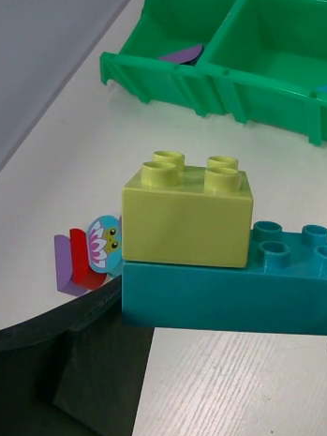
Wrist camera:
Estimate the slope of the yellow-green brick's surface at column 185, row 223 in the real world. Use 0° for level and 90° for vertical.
51 degrees
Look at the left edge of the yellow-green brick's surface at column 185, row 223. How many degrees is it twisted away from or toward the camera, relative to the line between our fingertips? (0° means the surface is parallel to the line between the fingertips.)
toward the camera by 3 degrees
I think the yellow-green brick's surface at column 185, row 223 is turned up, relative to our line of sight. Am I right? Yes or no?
no
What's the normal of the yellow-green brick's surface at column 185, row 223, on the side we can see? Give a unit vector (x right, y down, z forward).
x=-0.17, y=0.43, z=-0.88
